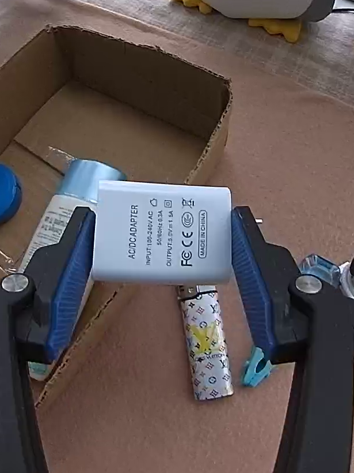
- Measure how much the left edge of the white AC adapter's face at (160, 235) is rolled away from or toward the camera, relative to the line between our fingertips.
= toward by 1°
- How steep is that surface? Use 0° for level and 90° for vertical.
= 11°
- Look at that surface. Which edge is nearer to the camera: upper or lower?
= lower
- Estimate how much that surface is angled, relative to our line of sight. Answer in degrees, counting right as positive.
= 1
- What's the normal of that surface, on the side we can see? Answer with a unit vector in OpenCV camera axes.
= (0.06, -0.15, -0.99)
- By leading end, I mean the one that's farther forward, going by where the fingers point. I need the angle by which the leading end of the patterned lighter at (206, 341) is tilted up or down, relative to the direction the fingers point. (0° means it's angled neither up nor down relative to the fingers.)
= up by 38°
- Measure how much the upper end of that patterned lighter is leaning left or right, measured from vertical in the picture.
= left by 9°
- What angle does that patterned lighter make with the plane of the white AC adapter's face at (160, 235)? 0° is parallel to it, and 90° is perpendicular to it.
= 11°
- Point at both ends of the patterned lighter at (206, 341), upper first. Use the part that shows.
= (196, 283) and (215, 398)
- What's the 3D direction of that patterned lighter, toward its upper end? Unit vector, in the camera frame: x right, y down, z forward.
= (-0.14, -0.94, 0.32)
